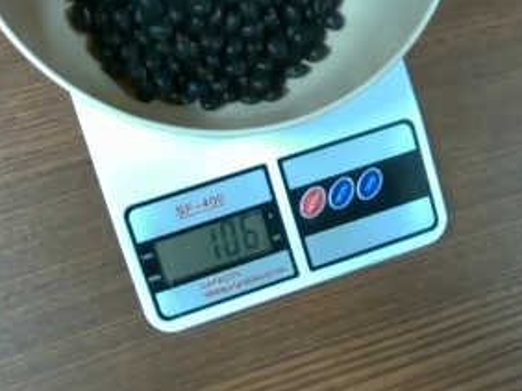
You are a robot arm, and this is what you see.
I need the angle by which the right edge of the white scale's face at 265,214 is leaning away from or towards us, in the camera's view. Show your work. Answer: Normal (right, down, forward): x=0.13, y=0.08, z=-0.99
Result: away from us by 8 degrees
